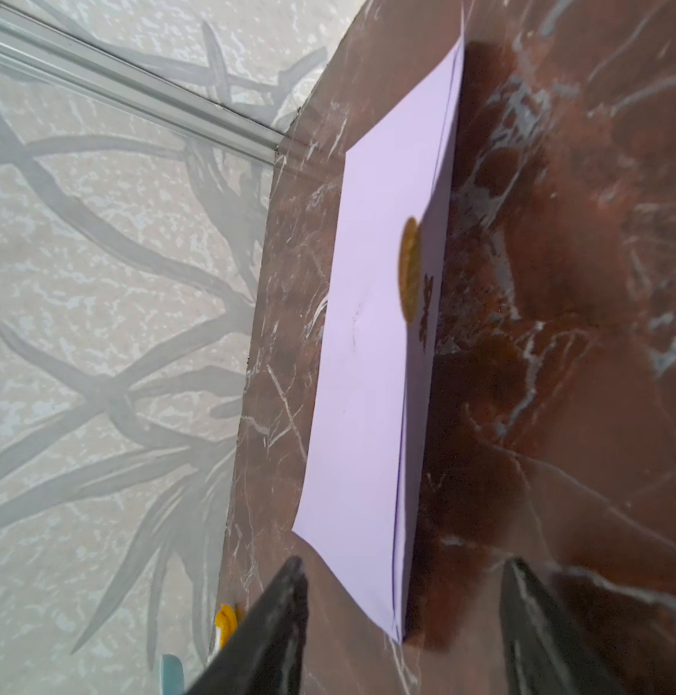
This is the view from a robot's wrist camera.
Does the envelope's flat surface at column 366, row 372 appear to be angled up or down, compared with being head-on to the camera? Up
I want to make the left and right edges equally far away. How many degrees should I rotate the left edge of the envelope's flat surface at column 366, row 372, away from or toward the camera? Turn it 62° toward the camera
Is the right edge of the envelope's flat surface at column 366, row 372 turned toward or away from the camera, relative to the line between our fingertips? Toward the camera
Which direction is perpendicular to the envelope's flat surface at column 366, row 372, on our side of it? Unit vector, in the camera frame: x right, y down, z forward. x=-0.91, y=-0.16, z=-0.39
